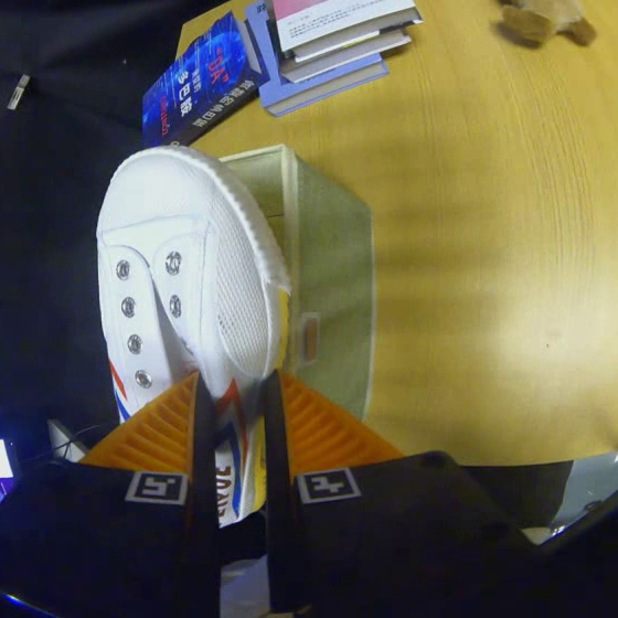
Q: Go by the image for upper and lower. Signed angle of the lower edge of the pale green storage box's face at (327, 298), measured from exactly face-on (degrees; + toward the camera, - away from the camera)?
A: -4
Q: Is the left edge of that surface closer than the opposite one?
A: Yes.
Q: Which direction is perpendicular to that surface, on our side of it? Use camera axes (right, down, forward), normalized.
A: x=0.90, y=0.05, z=-0.44
